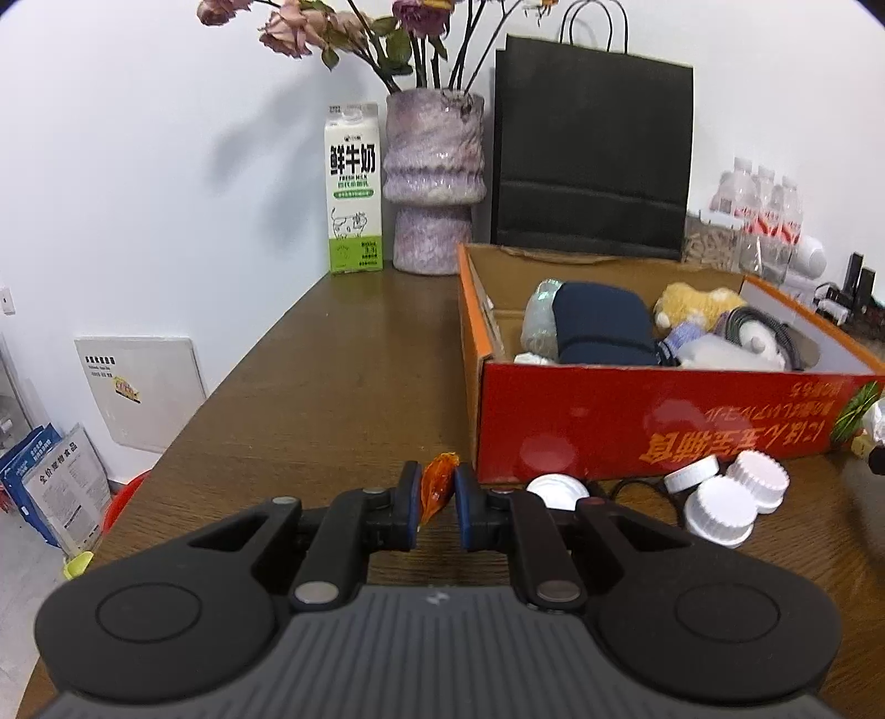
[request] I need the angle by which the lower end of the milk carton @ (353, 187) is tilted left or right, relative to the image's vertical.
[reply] 1° right
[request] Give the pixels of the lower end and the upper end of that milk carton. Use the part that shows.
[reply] (356, 271) and (353, 103)
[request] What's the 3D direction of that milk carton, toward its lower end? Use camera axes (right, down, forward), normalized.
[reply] [-0.02, 0.90, 0.44]
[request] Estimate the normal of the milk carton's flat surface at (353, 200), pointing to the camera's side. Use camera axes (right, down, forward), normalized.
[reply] [0.20, 0.44, -0.88]
